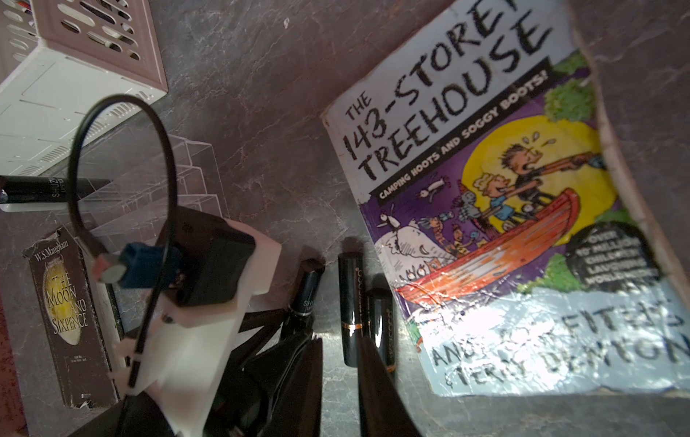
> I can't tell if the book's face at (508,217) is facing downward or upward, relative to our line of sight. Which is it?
down
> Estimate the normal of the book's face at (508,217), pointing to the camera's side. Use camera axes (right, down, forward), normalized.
[-0.47, 0.17, -0.87]
